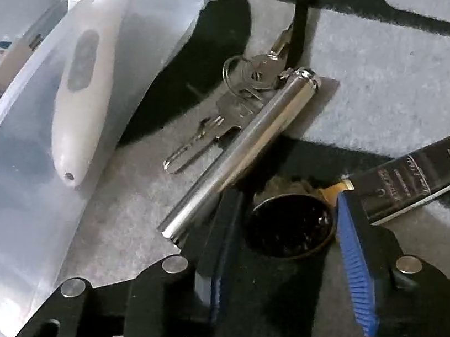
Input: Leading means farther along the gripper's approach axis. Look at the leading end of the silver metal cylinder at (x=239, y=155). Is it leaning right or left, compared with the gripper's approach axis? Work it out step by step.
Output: Ends: upper (x=315, y=73); lower (x=165, y=237)
Axis, lower to upper (right, down, forward): (0.65, -0.71, 0.29)
Fingers: (0.17, -0.39, 0.90)
Result: Right.
